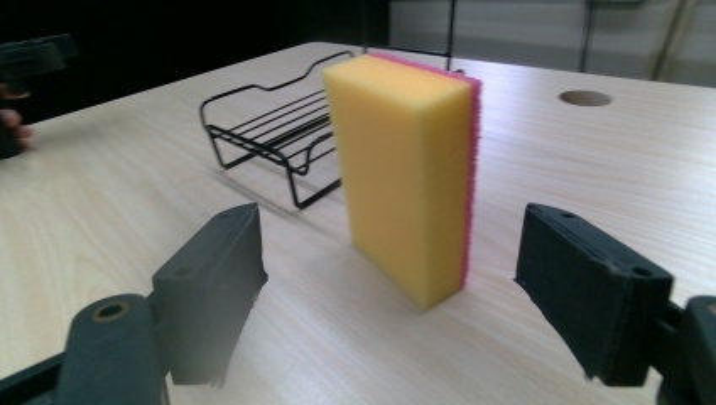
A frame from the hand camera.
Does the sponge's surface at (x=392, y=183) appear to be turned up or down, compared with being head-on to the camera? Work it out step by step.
Normal (right, down, forward): x=-0.83, y=0.41, z=-0.38
Result: down
